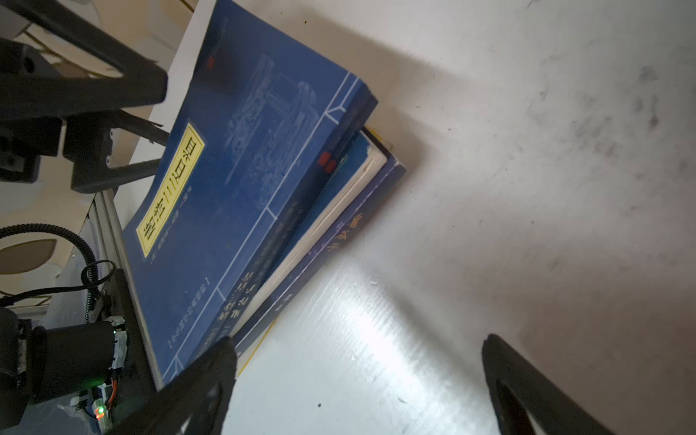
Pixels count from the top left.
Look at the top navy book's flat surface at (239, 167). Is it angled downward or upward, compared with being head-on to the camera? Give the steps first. Normal (right, down, forward): [-0.52, -0.10, -0.85]
Result: up
